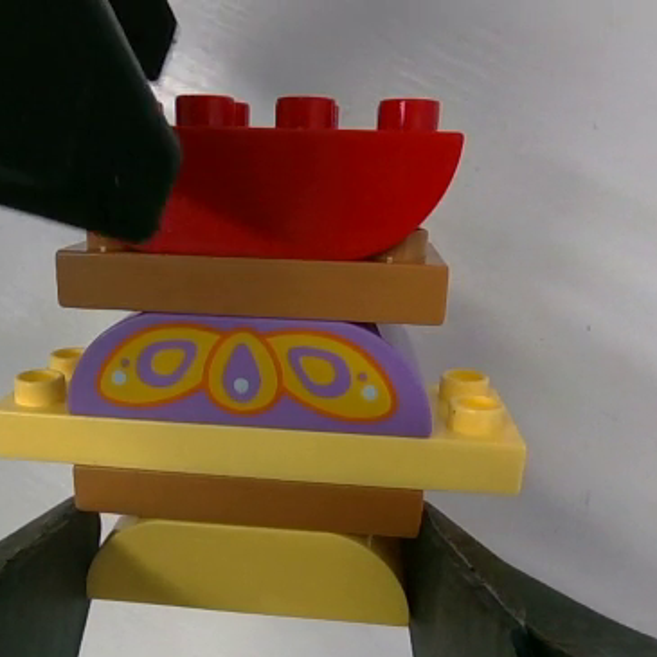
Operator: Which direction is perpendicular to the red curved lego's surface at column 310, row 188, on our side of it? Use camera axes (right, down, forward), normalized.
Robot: [-0.04, 0.22, -0.97]
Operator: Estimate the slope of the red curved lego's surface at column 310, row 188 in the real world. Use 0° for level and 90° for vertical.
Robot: 16°
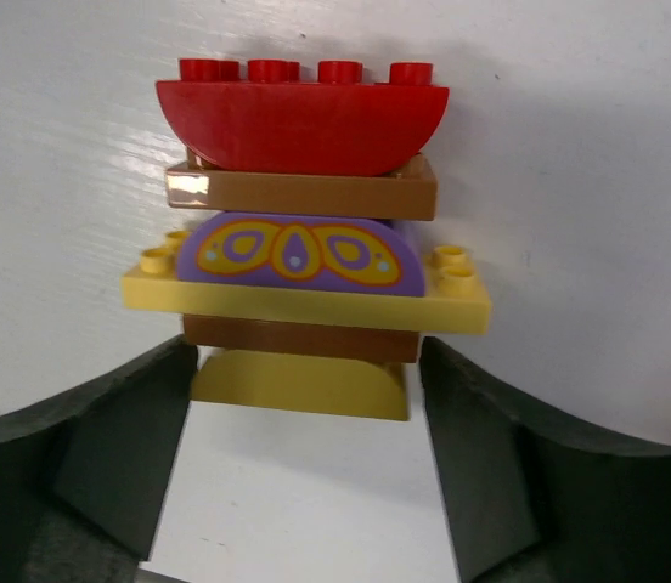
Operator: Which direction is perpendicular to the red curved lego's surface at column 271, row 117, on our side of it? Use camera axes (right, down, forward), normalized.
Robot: [-0.12, 0.45, -0.88]
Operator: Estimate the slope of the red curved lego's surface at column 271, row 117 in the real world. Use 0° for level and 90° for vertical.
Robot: 2°
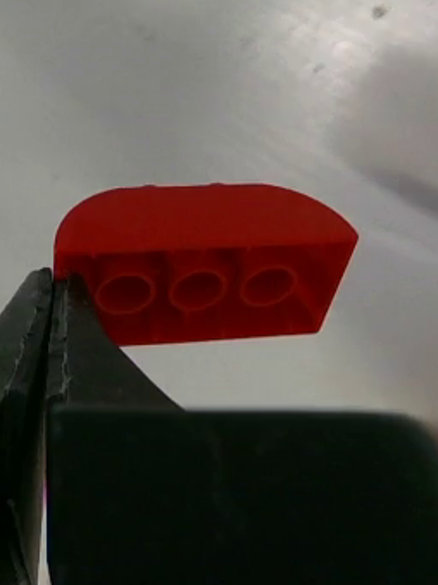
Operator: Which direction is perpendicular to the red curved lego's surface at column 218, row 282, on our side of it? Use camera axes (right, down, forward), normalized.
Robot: [0.24, 0.66, -0.71]
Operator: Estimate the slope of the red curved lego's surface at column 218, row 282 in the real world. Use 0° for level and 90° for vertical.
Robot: 46°
